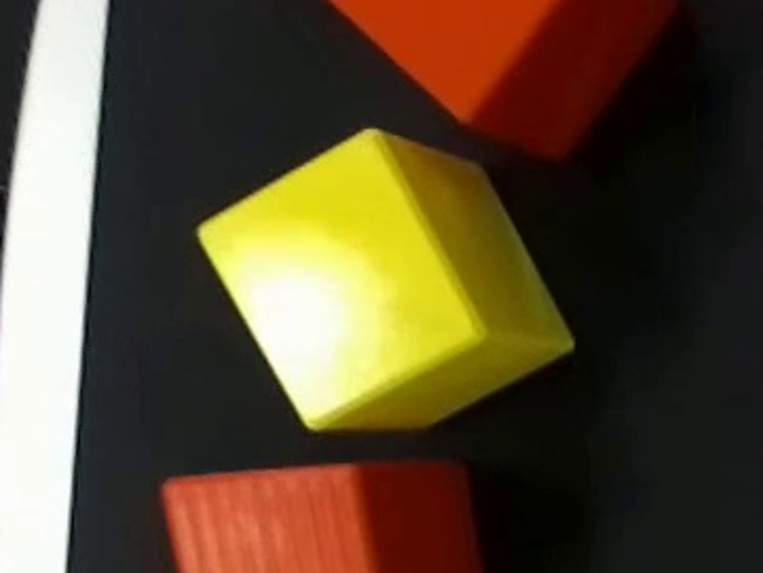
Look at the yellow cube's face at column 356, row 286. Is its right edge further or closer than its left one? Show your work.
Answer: Normal (right, down, forward): (-0.50, -0.05, -0.86)
Result: closer
